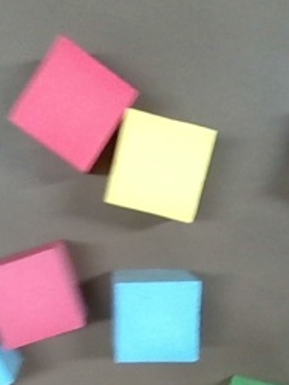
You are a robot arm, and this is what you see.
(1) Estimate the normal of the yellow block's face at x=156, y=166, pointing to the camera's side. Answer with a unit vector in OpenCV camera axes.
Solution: [0.10, 0.02, -1.00]
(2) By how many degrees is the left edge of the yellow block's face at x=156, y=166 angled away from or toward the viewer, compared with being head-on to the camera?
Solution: 7° toward
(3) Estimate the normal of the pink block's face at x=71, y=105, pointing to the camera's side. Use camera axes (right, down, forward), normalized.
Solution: [0.09, 0.02, -1.00]
